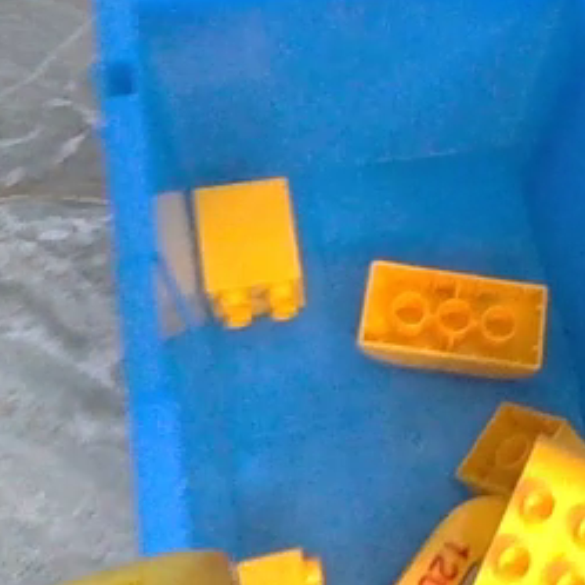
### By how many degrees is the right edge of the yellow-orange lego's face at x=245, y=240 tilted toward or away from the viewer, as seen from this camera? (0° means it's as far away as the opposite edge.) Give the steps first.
Normal (right, down, forward): [-0.02, -0.34, -0.94]
Result: Toward by 4 deg.

